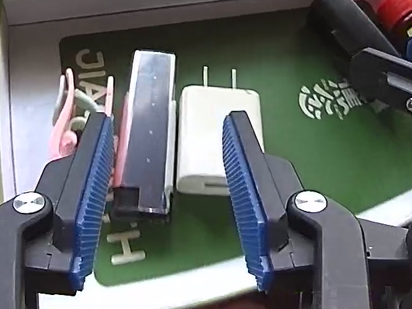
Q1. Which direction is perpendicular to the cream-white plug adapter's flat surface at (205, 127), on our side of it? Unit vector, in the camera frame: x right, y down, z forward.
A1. (0.14, -0.41, -0.90)

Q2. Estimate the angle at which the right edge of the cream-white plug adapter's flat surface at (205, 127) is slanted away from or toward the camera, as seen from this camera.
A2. 9° away

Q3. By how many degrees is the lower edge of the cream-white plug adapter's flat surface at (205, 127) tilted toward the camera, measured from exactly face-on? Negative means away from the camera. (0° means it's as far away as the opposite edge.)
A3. 28

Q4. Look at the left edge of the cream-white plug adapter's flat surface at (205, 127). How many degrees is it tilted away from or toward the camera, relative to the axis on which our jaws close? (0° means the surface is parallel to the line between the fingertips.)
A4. 2° toward

